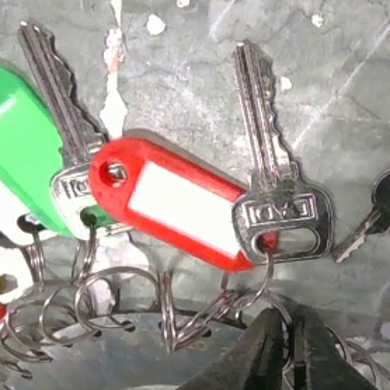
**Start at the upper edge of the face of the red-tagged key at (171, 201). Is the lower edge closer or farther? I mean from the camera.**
Farther.

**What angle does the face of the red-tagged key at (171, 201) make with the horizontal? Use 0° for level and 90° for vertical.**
5°.

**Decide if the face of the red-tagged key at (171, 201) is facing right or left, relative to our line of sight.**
Left.

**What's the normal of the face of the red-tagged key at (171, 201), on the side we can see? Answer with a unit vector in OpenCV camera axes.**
x=-0.29, y=0.38, z=-0.88

